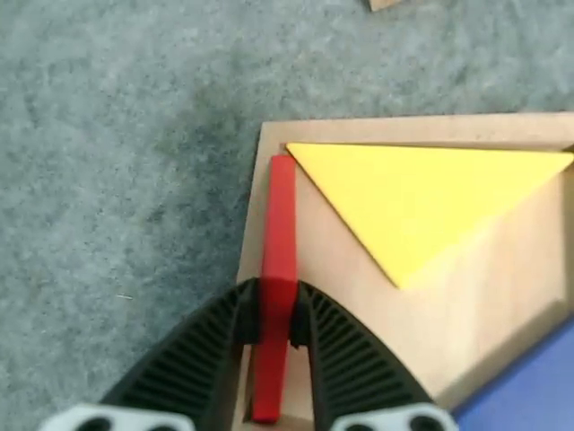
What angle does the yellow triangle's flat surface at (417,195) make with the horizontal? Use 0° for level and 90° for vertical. 2 degrees
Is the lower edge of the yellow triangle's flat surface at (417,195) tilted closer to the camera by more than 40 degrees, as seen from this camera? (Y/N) N
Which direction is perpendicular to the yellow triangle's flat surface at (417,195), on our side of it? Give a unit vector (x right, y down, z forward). [-0.31, -0.22, -0.93]
